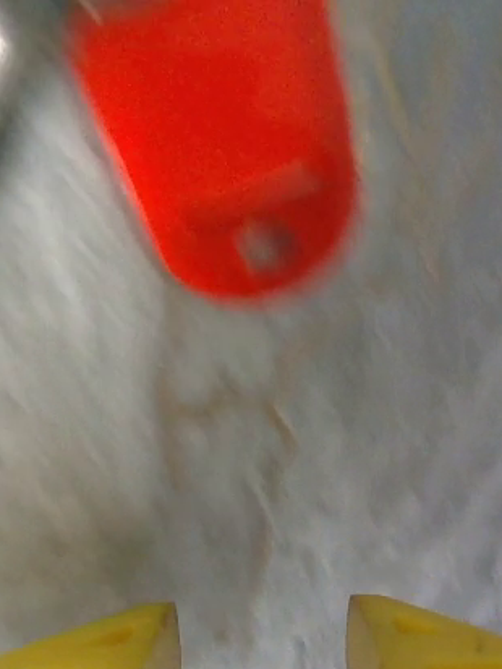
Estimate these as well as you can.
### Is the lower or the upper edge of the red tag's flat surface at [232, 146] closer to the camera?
Upper.

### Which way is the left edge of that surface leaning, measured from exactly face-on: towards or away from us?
Towards.

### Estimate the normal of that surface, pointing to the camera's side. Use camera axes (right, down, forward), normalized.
(0.35, 0.50, -0.79)

